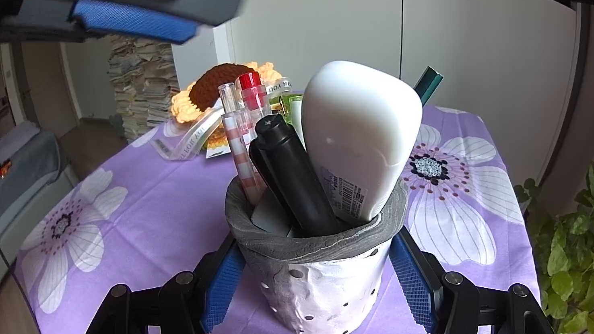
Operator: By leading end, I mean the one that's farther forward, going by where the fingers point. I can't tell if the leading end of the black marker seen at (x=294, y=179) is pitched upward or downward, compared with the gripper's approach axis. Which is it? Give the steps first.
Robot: Ends: lower (x=327, y=239); upper (x=262, y=118)
Axis, upper to lower (right, down, forward): x=0.39, y=0.76, z=0.52
Fingers: x=0.09, y=-0.27, z=0.96
Result: down
